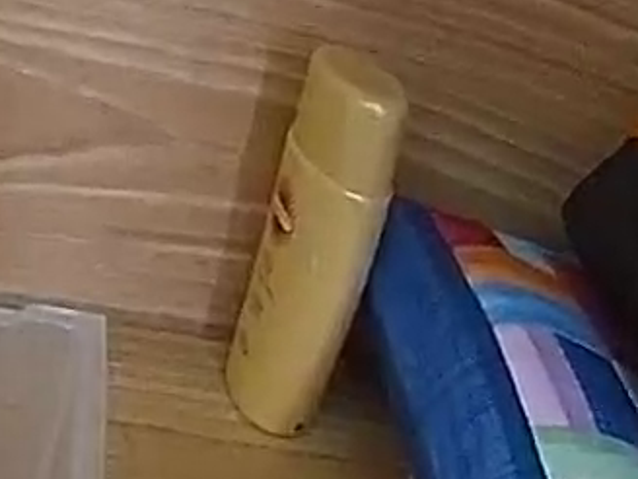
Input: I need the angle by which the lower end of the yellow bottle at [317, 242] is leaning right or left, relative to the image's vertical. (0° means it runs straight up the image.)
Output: Left by 16 deg.
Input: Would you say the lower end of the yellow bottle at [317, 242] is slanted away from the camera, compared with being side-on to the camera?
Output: Yes.
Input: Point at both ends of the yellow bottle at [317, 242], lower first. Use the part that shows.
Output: [257, 426] and [367, 55]
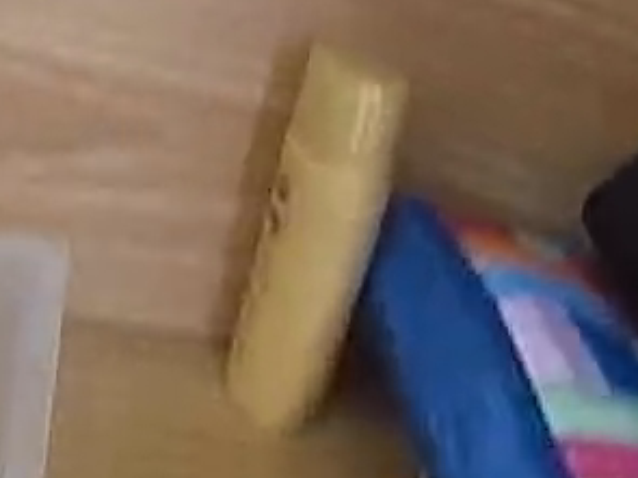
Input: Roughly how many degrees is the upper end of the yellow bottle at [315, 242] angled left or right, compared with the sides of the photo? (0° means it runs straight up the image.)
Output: Right by 16 deg.
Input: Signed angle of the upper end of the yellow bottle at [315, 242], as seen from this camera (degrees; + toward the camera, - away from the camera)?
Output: 21
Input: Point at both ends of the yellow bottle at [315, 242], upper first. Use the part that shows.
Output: [364, 58] and [261, 426]
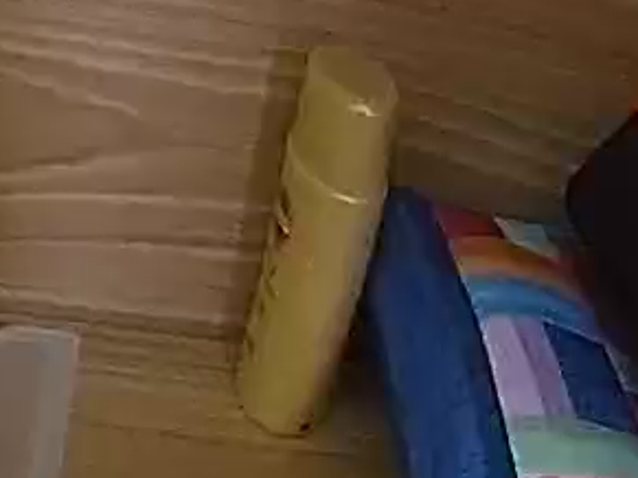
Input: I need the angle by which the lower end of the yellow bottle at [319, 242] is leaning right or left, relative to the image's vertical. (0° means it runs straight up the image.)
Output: Left by 14 deg.
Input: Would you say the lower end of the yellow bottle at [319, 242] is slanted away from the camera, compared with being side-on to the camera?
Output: Yes.
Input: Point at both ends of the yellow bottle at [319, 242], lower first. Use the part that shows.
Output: [267, 429] and [360, 53]
